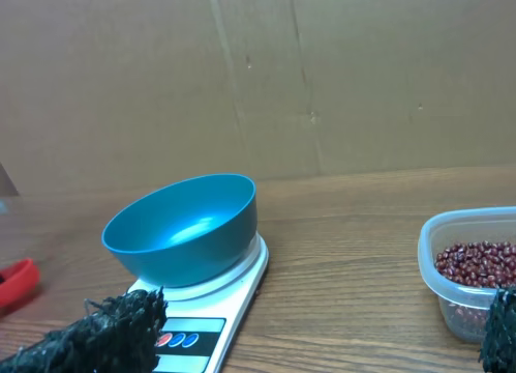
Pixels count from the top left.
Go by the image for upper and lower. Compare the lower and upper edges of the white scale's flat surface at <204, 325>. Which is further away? upper
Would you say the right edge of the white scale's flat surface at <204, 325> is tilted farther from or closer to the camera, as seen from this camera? closer
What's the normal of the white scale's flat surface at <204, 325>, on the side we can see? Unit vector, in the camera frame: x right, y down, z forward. [-0.25, -0.84, -0.47]
